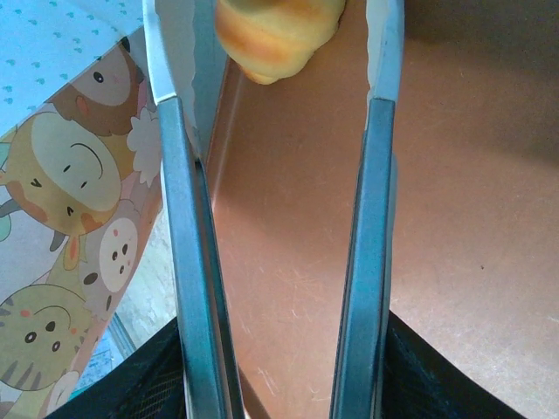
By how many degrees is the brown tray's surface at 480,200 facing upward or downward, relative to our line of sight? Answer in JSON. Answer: {"direction": "down", "degrees": 9}
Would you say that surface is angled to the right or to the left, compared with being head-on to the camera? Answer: left
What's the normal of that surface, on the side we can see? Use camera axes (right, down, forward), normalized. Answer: x=-0.76, y=0.17, z=-0.62
